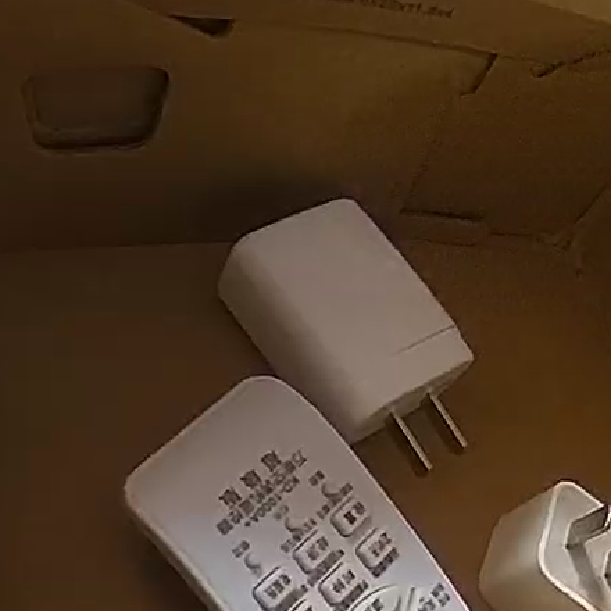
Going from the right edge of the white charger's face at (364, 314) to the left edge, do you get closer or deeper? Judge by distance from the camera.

Closer

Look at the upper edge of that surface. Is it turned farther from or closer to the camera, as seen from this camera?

Farther

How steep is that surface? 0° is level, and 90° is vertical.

1°

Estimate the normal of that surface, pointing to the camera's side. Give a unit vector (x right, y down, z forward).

(0.29, -0.50, -0.82)

